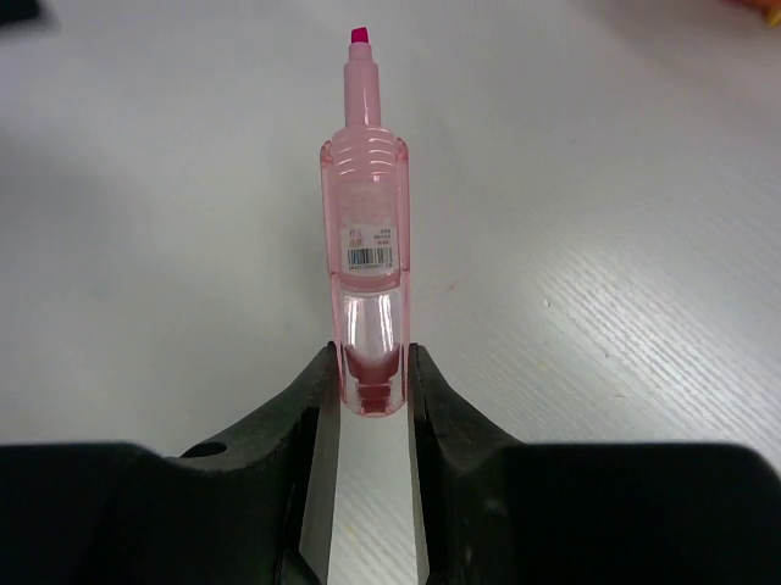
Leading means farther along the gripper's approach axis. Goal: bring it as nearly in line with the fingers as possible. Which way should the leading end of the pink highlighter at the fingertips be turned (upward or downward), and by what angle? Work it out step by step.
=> Ends: upper [360, 28]; lower [373, 416]
Axis, lower to upper (right, down, forward): [-0.04, -1.00, 0.08]
Fingers: [0.00, -0.76, 0.65]
Result: Turn it 36° downward.
